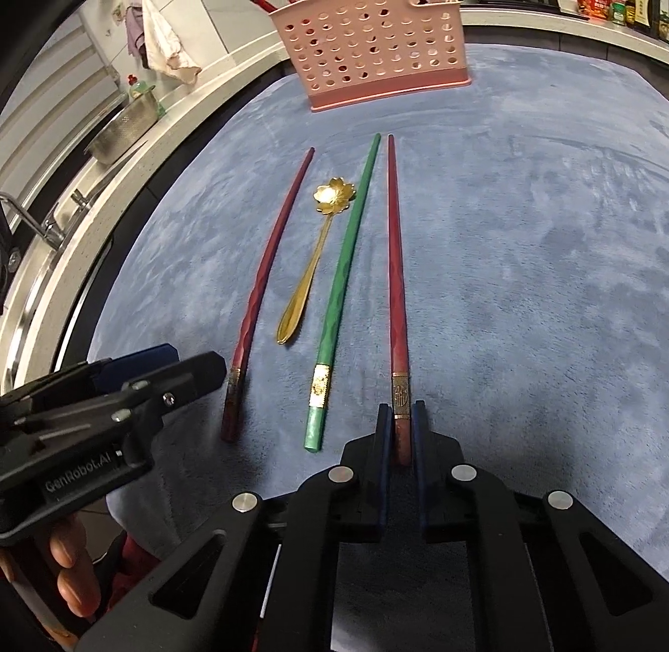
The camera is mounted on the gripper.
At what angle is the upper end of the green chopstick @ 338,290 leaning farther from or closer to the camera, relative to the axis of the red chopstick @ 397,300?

4 degrees closer to the camera

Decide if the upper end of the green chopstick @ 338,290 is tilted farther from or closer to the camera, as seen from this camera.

farther from the camera

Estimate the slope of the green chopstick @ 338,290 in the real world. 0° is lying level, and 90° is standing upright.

1 degree

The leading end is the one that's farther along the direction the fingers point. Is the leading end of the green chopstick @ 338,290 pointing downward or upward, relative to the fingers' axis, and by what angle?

52 degrees upward

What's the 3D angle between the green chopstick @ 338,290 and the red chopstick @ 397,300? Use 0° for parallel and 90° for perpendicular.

7 degrees

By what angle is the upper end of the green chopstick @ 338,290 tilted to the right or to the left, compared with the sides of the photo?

12 degrees to the right

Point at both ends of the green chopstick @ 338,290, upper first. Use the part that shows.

378,133 and 311,451

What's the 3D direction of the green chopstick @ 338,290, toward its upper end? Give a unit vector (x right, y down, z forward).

[0.17, -0.90, 0.40]

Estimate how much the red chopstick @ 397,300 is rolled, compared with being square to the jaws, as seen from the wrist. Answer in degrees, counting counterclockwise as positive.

3

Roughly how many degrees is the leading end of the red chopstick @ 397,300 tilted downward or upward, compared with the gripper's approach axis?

50 degrees upward

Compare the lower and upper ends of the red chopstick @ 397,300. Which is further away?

the upper end

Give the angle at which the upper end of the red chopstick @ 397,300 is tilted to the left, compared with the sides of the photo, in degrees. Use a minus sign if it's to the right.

2

